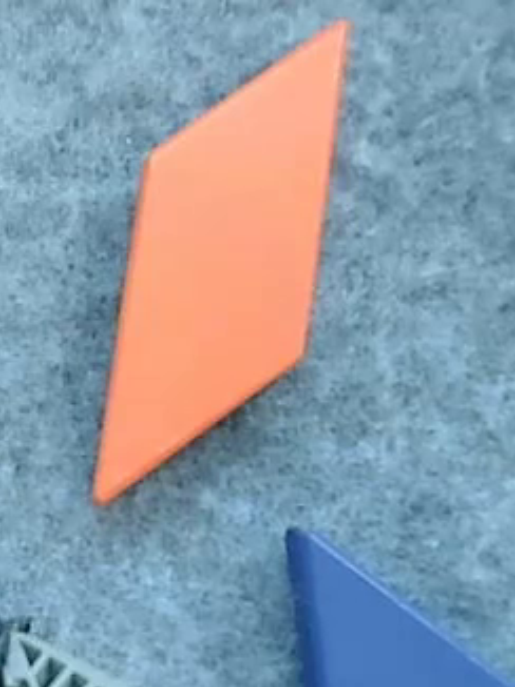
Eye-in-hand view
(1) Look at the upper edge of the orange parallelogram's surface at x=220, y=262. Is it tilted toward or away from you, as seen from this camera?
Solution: Away
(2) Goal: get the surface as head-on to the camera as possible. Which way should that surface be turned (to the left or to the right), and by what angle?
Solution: Turn it left by 8°
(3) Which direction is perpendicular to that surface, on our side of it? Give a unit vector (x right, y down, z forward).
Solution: [0.18, -0.24, -0.95]
